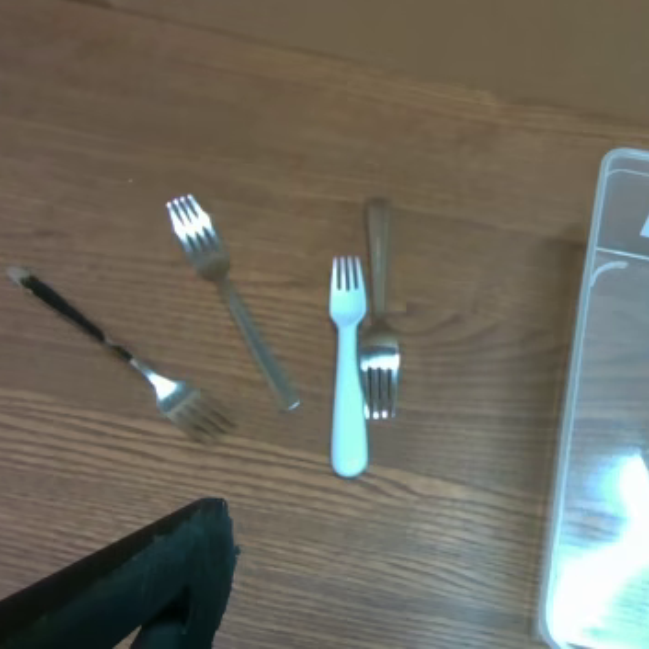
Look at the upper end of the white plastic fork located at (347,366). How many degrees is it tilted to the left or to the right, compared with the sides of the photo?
To the left by 1 deg.
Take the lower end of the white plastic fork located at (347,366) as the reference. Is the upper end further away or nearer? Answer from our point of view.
Further away.
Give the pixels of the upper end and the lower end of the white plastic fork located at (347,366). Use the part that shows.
(346,258) and (349,477)
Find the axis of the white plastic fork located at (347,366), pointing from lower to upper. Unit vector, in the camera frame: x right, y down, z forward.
(0.01, -0.86, 0.51)
